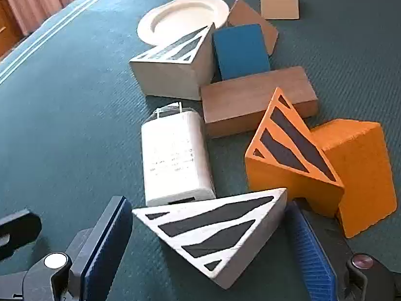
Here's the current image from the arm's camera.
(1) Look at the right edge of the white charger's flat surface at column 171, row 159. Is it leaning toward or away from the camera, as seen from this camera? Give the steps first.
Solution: Normal (right, down, forward): x=-0.26, y=-0.51, z=-0.82
Result: Toward the camera
